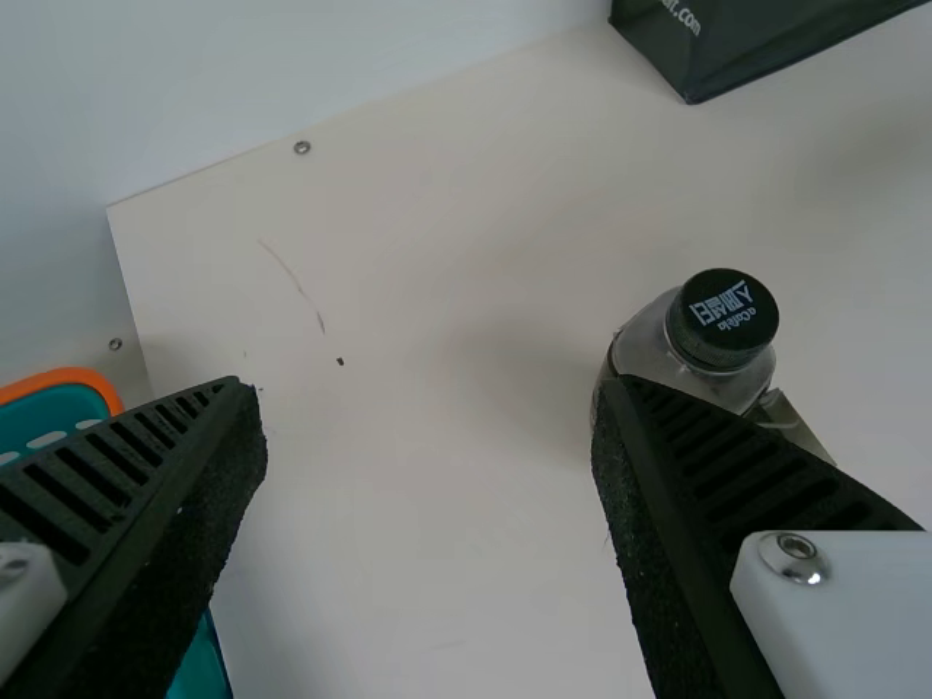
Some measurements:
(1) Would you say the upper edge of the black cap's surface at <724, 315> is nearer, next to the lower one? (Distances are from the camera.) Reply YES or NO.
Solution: NO
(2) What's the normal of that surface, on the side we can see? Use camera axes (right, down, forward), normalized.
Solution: (-0.05, -0.42, -0.91)
